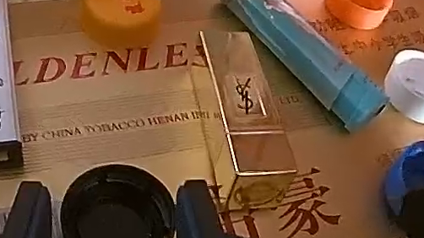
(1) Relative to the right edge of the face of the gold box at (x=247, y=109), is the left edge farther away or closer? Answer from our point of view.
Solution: Closer
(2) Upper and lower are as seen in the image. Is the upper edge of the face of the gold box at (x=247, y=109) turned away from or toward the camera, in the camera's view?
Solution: Away
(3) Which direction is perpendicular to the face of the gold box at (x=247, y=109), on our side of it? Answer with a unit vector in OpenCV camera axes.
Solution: [0.19, -0.65, -0.74]
